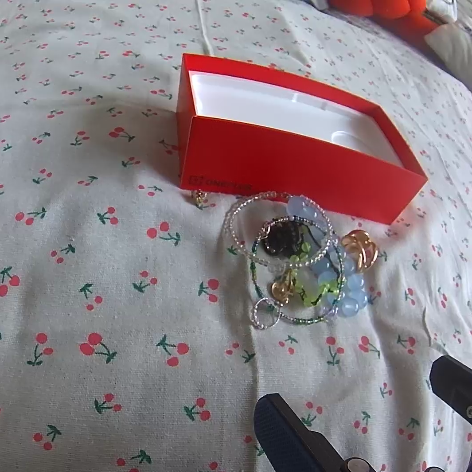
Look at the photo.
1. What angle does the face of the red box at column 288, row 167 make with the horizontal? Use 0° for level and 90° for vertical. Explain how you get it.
Normal (right, down, forward): x=0.09, y=0.80, z=-0.60
Up: x=0.24, y=-0.57, z=-0.79
Result: 87°
